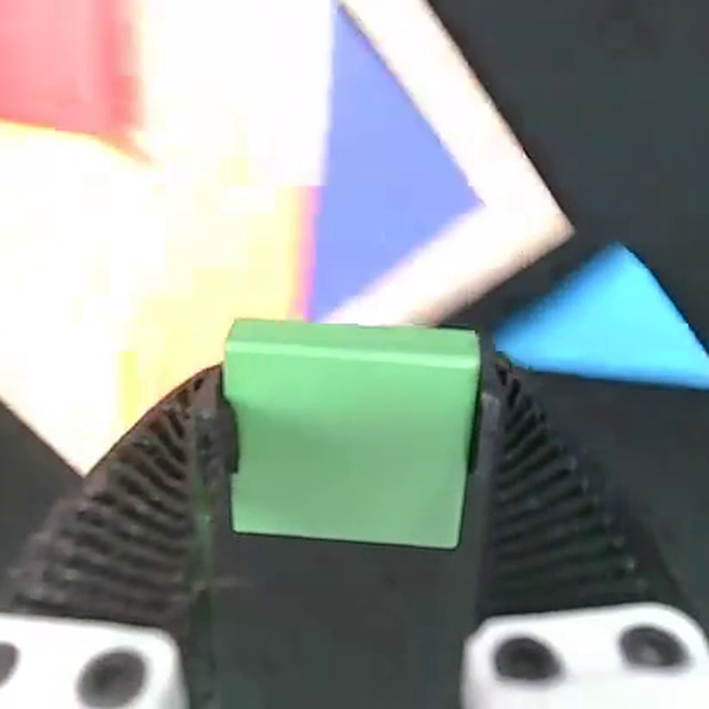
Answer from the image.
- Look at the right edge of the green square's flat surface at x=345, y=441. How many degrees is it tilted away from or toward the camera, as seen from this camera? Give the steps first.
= Normal (right, down, forward): [-0.10, 0.49, -0.86]
Result: 8° toward the camera.
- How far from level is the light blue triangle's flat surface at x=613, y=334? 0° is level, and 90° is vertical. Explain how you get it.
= Normal (right, down, forward): [-0.02, 0.49, -0.87]
Up: [0.00, 0.48, -0.88]
Result: 2°.
